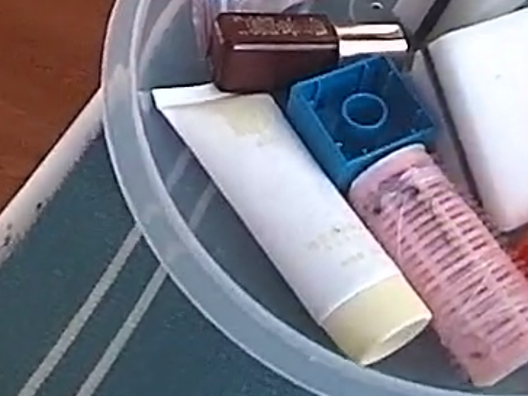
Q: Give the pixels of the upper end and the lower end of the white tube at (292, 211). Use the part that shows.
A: (194, 66) and (394, 351)
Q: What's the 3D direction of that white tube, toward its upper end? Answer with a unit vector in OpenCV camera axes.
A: (-0.48, -0.76, 0.44)
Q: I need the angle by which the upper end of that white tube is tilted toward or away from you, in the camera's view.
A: 26 deg away
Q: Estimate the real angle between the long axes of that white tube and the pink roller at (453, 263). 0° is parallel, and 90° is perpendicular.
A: 8 deg
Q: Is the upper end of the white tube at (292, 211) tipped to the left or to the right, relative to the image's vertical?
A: left
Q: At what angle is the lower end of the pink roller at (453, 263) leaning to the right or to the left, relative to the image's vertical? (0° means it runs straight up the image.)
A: 36 deg right
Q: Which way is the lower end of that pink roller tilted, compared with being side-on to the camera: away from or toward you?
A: toward
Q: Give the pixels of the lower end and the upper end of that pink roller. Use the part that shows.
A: (526, 363) and (380, 160)
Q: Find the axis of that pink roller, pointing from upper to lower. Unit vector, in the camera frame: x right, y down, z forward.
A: (0.46, 0.82, -0.33)
